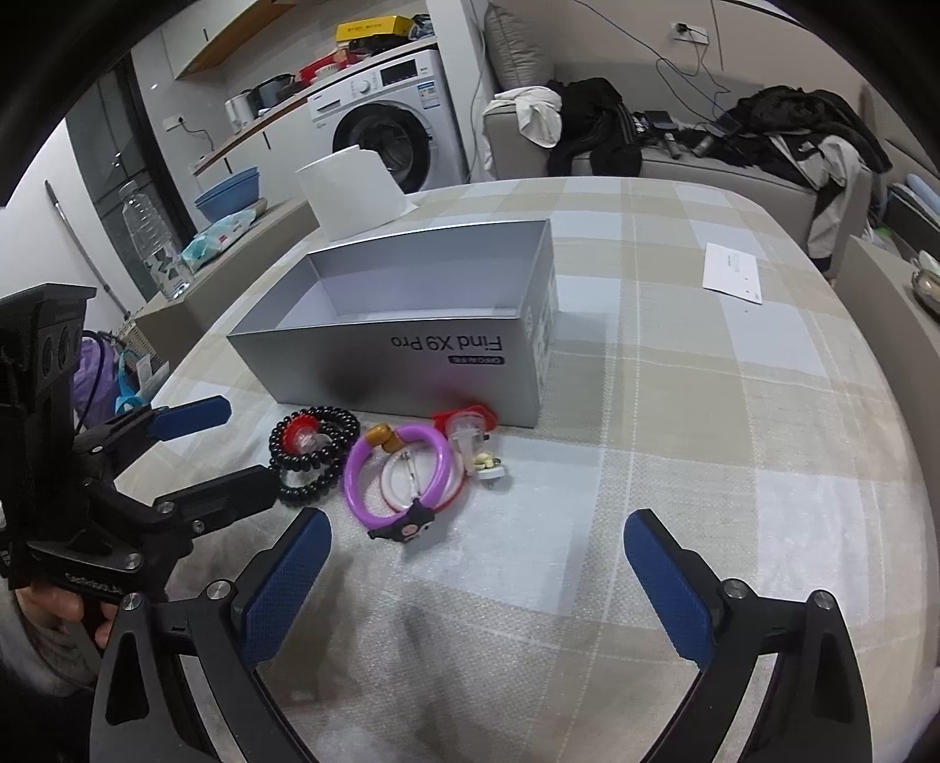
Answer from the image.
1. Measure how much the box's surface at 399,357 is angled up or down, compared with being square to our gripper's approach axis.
37 degrees down.
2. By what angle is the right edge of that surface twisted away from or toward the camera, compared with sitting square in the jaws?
15 degrees toward.
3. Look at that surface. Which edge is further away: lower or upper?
Lower.
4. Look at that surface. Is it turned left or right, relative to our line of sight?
Left.
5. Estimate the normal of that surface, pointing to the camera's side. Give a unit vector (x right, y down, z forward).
x=-0.28, y=0.72, z=-0.64
